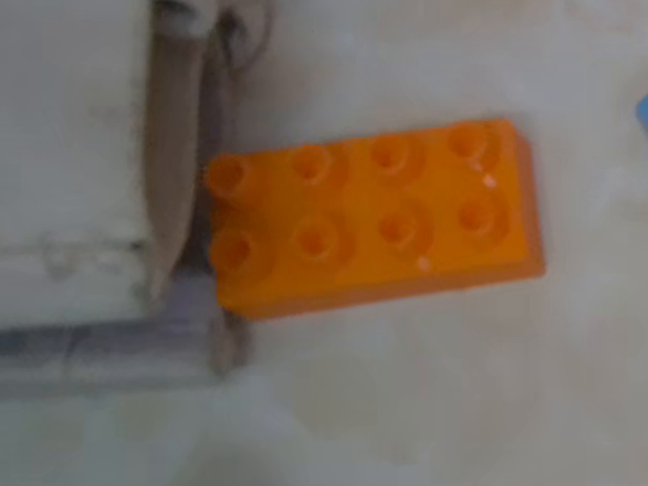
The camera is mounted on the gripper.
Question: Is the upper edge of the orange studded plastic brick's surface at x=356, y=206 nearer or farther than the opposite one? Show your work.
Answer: Normal (right, down, forward): [-0.53, -0.34, -0.78]
Result: Farther.

